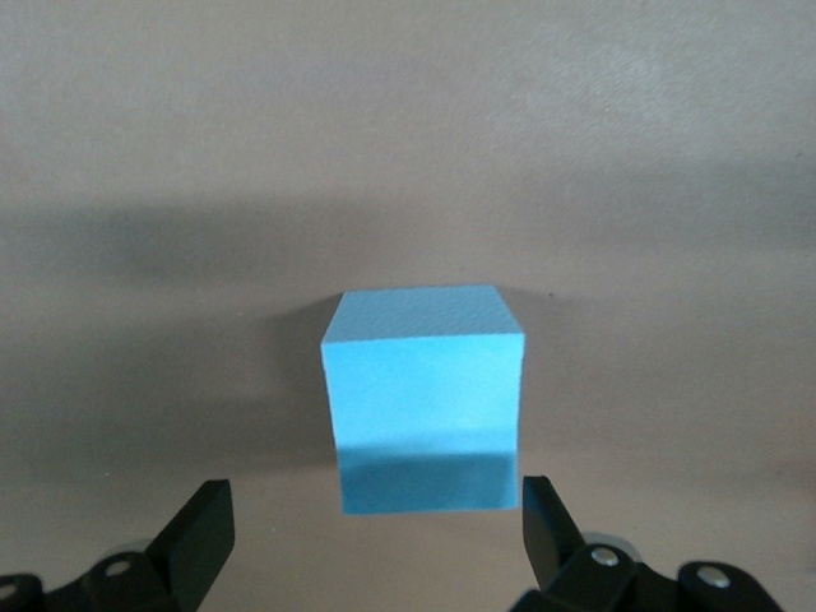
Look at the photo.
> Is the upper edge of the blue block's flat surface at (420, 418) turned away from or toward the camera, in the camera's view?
Toward the camera.
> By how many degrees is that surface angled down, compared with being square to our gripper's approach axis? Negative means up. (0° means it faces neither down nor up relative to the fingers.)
10
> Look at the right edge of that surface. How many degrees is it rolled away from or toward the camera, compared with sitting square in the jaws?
0°.
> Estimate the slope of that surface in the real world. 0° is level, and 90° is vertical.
0°.
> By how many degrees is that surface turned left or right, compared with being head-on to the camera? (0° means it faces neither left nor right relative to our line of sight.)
1° right.
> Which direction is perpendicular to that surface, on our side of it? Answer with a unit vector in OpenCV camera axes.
x=0.00, y=0.29, z=-0.96
